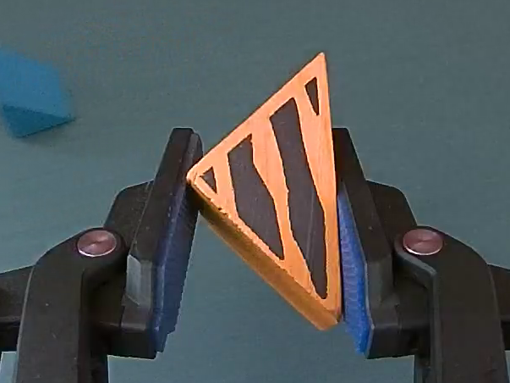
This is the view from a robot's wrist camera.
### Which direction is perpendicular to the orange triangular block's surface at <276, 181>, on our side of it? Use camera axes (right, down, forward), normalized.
[0.00, -0.34, -0.94]

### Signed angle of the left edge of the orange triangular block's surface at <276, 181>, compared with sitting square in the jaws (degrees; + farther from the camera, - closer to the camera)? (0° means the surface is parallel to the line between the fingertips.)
0

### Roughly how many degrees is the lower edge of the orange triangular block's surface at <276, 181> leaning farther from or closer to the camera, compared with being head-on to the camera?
Closer by 21 degrees

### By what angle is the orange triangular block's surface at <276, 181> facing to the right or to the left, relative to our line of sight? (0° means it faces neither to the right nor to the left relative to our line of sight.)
Right by 2 degrees

